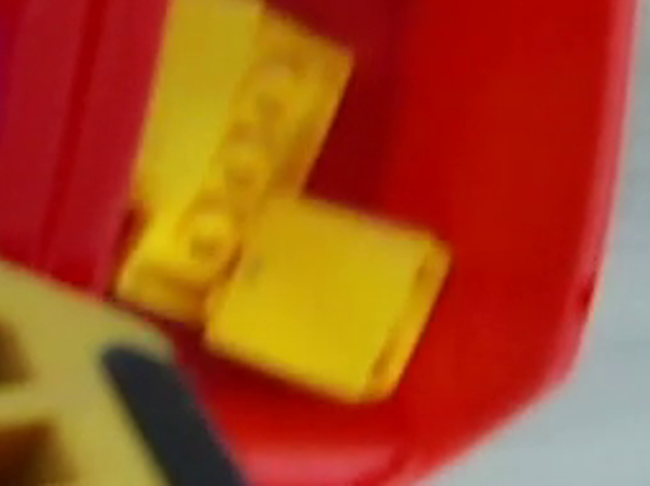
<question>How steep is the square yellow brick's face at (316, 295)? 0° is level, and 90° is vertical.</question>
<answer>47 degrees</answer>
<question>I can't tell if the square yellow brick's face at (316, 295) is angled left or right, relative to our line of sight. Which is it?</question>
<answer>left</answer>
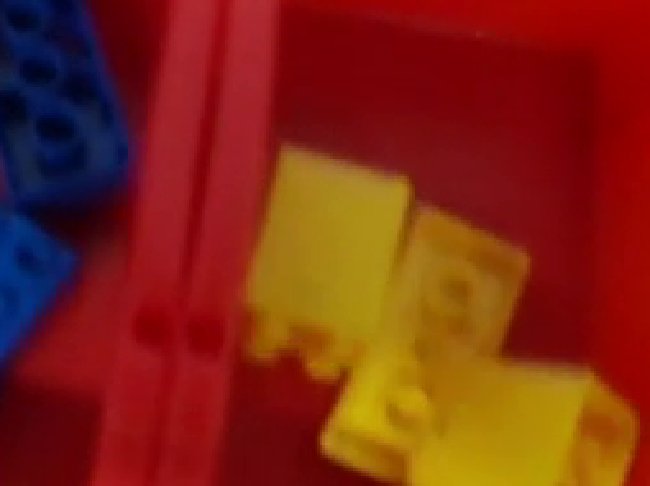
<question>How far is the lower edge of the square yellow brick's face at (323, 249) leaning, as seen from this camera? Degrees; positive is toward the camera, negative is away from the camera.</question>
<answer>14</answer>
